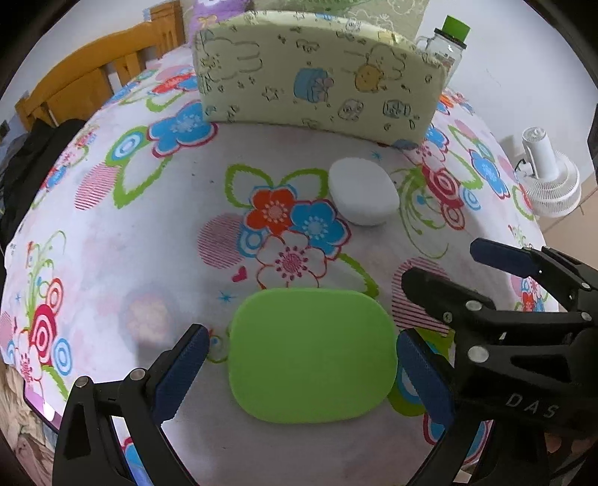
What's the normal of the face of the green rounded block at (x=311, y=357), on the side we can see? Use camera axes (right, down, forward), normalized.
[0.11, -0.45, -0.89]
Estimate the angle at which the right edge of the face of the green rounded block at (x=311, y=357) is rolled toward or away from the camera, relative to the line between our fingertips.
Away from the camera by 6 deg.
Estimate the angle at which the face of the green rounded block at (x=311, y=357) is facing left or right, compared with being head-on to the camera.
Right by 9 deg.
